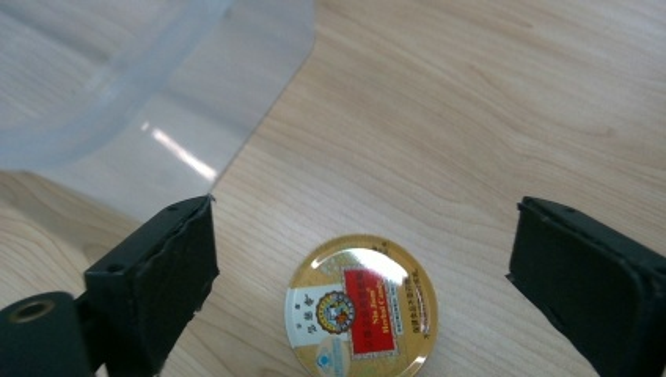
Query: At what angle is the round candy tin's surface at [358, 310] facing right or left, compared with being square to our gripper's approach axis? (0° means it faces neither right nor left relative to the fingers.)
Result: 1° left
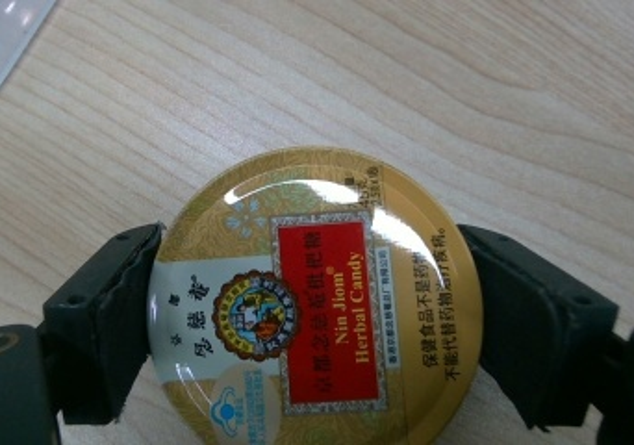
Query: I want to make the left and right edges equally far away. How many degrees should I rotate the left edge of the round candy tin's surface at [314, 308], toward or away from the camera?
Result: turn it 4° away from the camera
